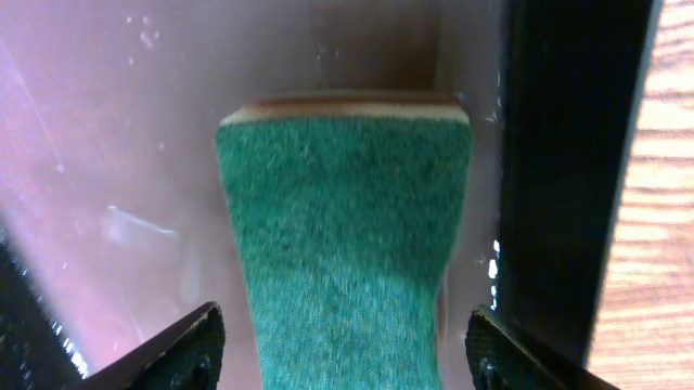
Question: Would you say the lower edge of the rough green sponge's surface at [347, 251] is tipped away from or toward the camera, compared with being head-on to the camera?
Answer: away from the camera

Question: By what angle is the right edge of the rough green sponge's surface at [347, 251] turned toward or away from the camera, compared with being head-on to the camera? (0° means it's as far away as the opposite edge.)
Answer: toward the camera by 5 deg

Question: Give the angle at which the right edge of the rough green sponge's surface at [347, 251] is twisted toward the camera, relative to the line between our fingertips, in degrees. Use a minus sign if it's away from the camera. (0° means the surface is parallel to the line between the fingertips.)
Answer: 4

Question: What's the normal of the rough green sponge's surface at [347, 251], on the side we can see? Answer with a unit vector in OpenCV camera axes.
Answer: [-0.07, 0.40, -0.92]

